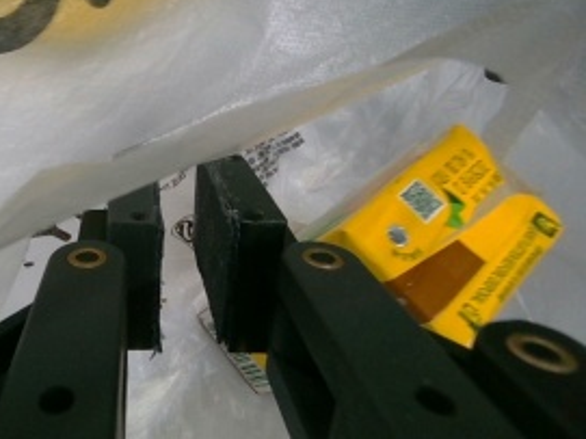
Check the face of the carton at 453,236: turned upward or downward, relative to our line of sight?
Upward
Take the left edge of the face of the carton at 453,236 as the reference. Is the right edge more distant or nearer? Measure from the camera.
More distant
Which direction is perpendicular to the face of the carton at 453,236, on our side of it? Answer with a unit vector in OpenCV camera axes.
[0.46, -0.38, -0.80]
